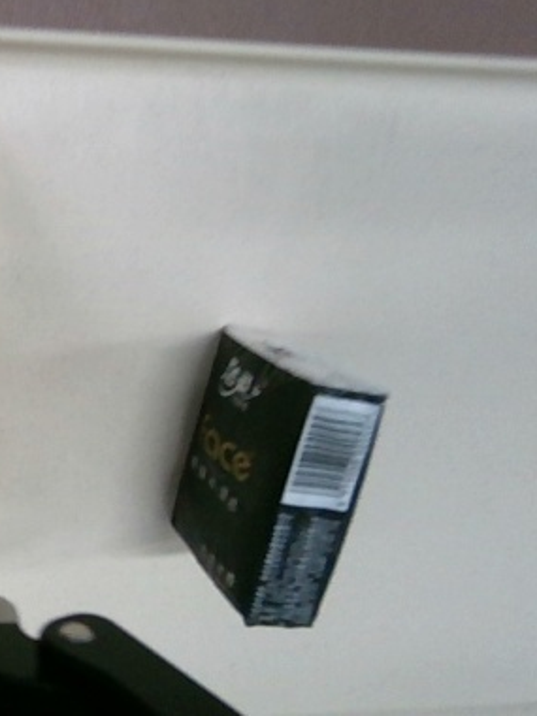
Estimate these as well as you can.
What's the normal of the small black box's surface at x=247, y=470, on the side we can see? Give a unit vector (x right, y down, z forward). (-0.83, -0.12, -0.54)
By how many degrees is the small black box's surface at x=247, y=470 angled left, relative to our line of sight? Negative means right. 58
